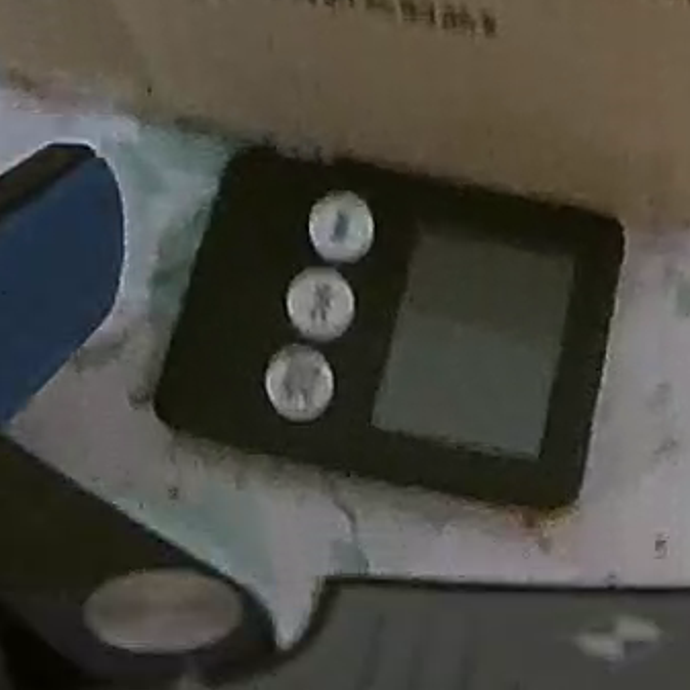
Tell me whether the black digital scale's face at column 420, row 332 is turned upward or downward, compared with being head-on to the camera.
Up.
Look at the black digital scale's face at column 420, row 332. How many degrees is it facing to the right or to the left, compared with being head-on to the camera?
3 degrees left.
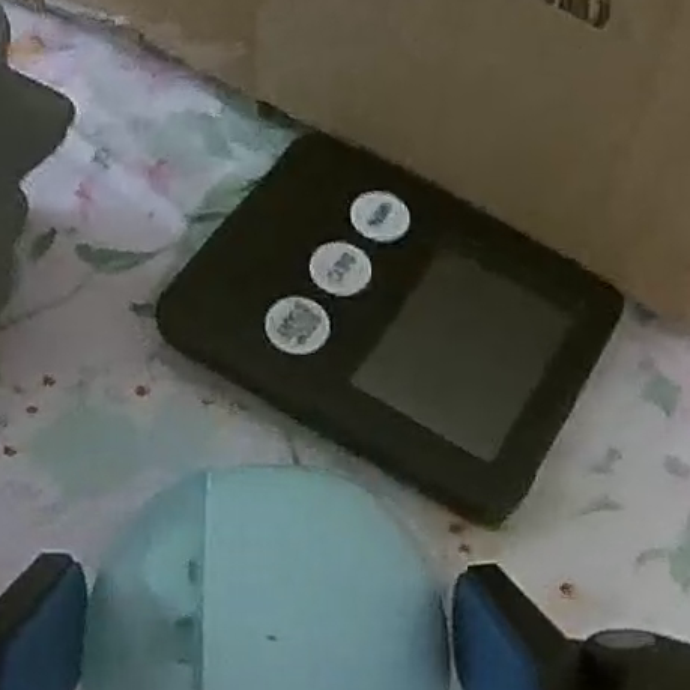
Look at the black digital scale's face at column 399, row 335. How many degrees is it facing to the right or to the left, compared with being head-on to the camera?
9 degrees right.
